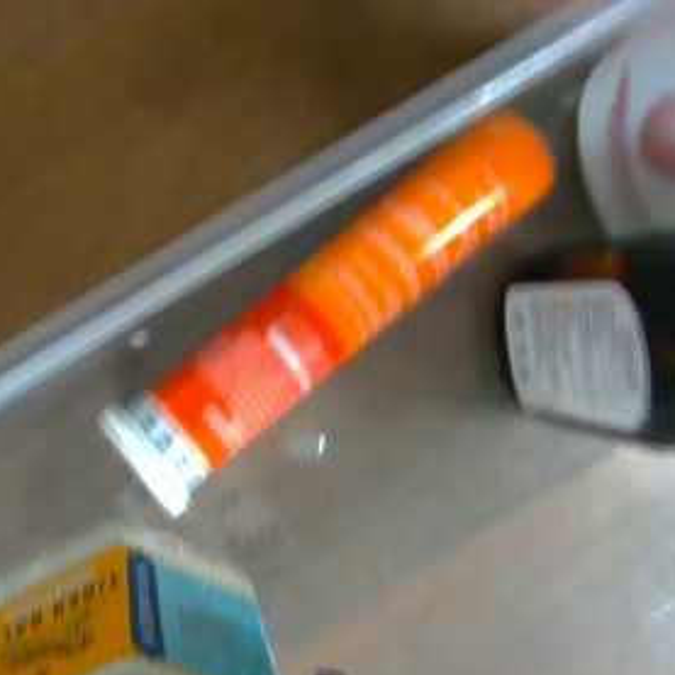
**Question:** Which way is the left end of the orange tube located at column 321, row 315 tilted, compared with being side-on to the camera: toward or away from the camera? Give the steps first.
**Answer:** Ends: left column 138, row 476; right column 534, row 128
Axis, right to left (right, down, forward): x=-0.71, y=0.64, z=-0.30
Result: Toward

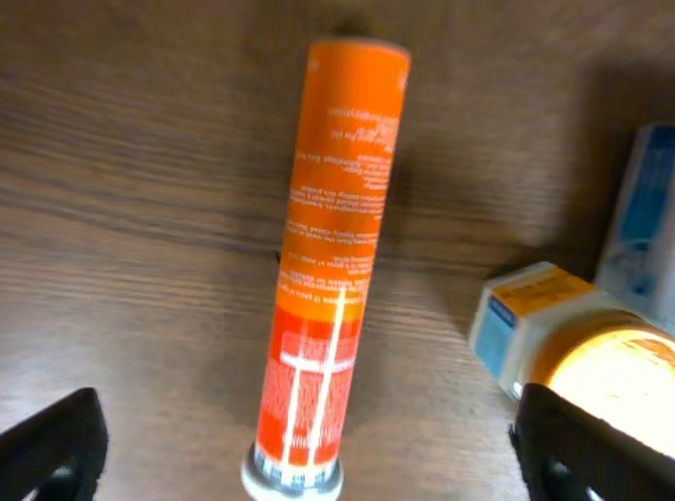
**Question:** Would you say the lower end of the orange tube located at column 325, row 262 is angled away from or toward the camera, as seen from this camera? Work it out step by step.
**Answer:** Ends: lower column 289, row 491; upper column 359, row 38
Axis, upper to lower (right, down, forward): x=-0.15, y=0.96, z=0.22
Result: Away

